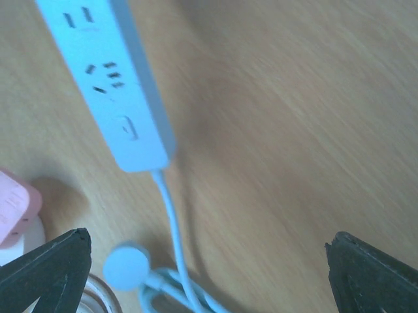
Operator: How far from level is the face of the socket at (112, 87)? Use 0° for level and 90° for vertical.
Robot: 44 deg.
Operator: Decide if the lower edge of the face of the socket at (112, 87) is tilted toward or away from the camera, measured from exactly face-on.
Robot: Away from the camera.
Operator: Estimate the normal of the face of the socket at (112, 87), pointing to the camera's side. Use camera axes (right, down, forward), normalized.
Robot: [-0.04, 0.49, -0.87]
